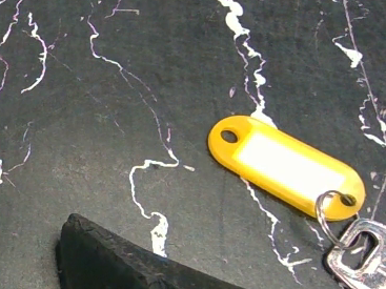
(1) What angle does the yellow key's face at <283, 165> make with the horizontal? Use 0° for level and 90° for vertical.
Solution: 6°
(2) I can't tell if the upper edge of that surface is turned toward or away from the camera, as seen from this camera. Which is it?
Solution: away from the camera
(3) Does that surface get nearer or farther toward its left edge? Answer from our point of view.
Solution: nearer
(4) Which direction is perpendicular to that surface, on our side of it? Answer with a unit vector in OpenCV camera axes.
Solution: [0.25, -0.39, -0.88]
